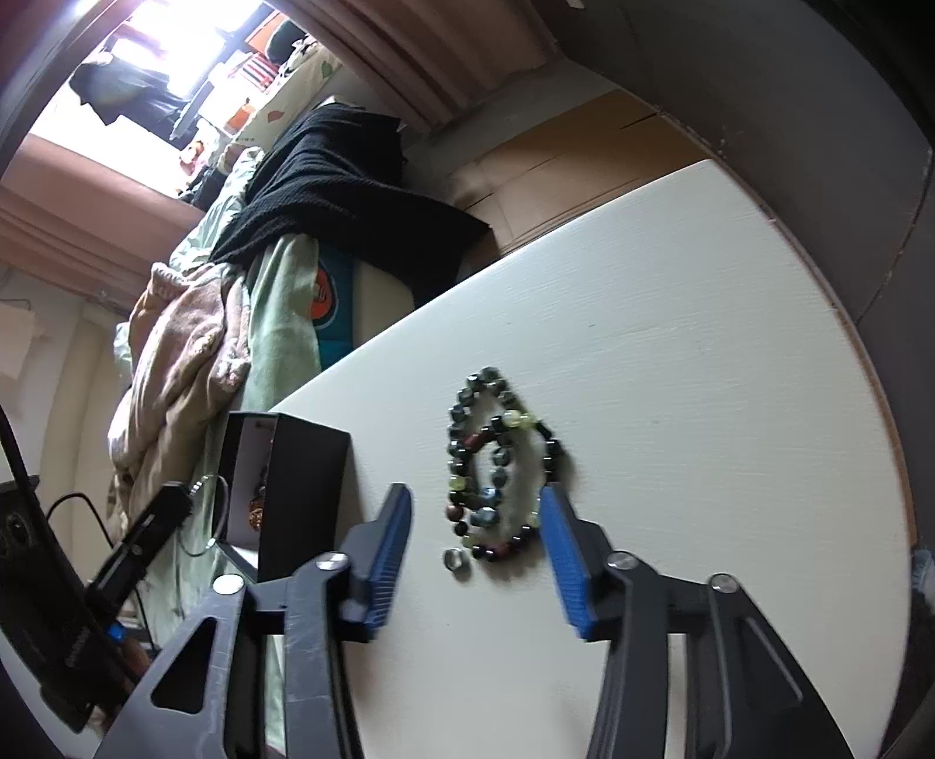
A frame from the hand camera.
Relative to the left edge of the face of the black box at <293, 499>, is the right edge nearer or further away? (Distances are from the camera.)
Further away

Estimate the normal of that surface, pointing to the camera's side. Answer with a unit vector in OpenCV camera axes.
(0.84, -0.04, -0.54)

